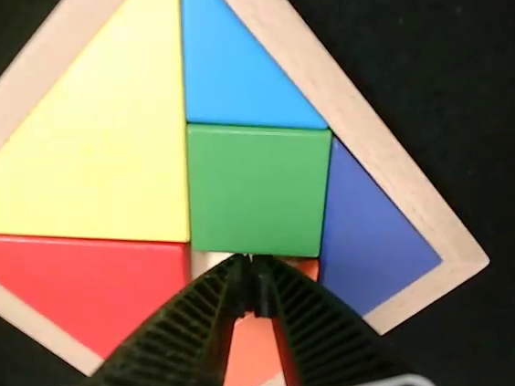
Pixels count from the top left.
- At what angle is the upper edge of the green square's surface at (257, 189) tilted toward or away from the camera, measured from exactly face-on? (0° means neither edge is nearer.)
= 21 degrees toward the camera
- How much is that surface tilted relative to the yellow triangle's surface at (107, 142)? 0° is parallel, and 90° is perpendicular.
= 2 degrees
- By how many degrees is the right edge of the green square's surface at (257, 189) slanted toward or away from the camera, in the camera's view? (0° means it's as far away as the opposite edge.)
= 3 degrees toward the camera
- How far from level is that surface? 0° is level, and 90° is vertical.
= 2 degrees
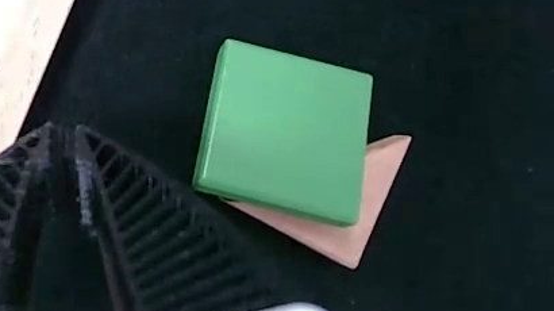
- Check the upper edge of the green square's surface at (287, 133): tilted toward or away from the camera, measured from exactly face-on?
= away from the camera
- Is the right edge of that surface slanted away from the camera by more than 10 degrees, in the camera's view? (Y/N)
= Y
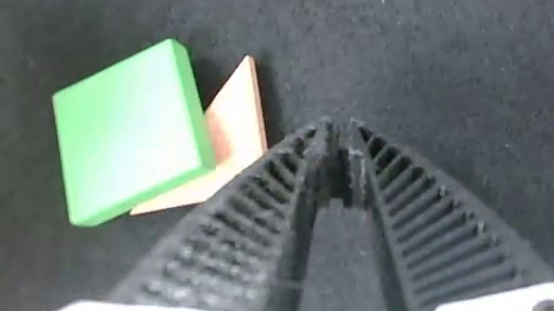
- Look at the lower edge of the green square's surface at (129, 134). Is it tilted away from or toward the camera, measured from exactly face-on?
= toward the camera
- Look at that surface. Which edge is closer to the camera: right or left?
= the right edge
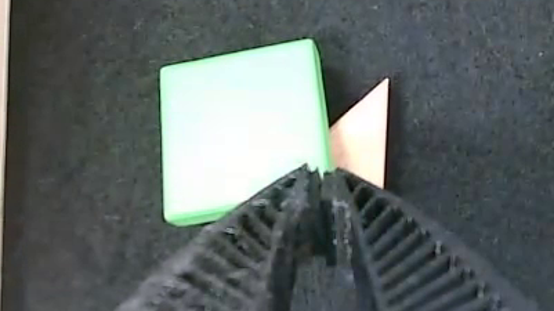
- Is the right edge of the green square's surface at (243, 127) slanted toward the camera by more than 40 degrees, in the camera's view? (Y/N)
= N
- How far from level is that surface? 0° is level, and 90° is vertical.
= 13 degrees
